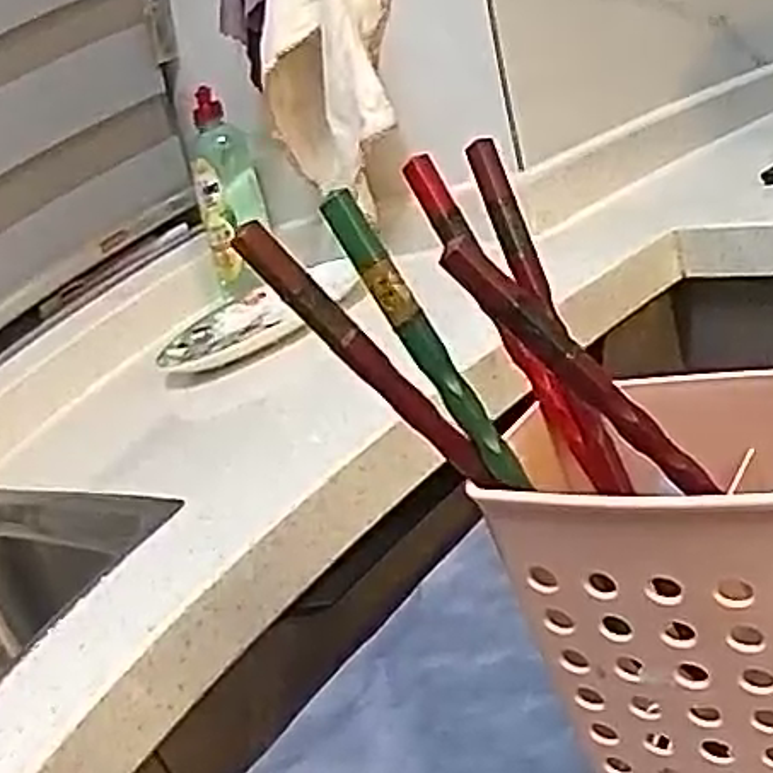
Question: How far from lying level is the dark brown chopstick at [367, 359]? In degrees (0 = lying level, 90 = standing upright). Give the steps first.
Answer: Ends: upper [241, 227]; lower [499, 490]
Axis, lower to upper (right, down, forward): [-0.69, -0.65, -0.32]
Up: [-0.35, -0.88, -0.31]
Result: 66°.

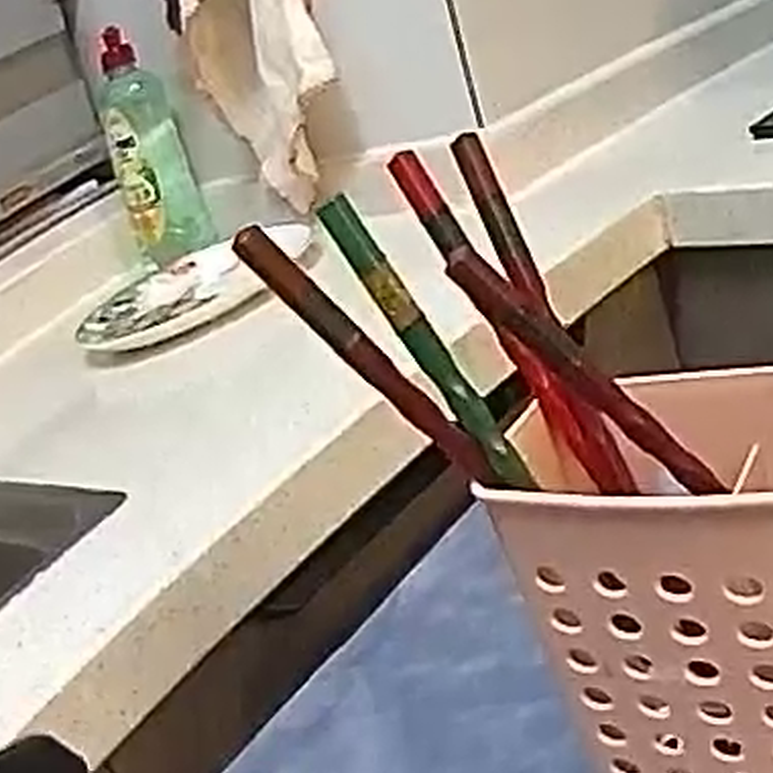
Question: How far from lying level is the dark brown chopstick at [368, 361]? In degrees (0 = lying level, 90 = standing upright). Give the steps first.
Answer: Ends: right [501, 487]; left [238, 233]
Axis, left to right (right, down, forward): [0.69, 0.63, 0.36]
Up: [-0.34, -0.87, -0.35]
Result: 66°.

